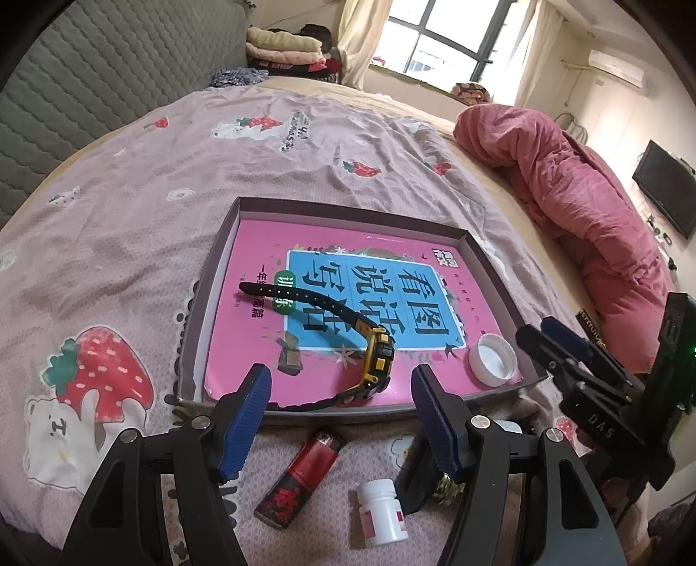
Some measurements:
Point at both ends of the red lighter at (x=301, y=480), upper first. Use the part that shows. (x=334, y=432) and (x=267, y=525)
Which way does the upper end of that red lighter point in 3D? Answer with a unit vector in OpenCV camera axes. x=0.47, y=-0.51, z=0.72
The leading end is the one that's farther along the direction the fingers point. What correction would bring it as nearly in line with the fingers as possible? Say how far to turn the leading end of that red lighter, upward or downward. turn it 24° down
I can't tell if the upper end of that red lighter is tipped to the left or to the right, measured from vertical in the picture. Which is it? right
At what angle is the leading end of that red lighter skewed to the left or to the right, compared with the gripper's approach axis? 32° right
